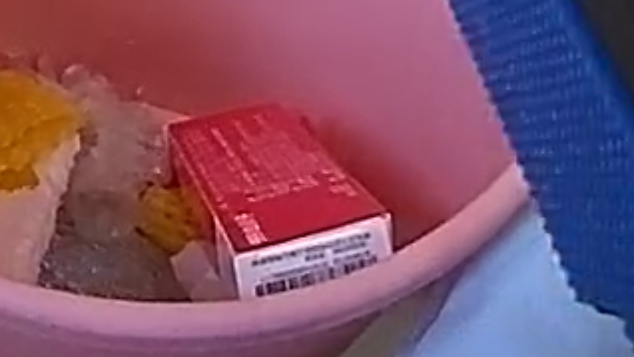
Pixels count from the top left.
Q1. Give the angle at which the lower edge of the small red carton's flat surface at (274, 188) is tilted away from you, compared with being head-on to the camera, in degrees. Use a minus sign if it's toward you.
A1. -70

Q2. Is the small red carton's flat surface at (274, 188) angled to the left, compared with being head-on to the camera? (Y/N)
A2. Y

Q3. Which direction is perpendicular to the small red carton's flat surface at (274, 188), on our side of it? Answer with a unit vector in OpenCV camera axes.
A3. [-0.18, -0.92, -0.34]

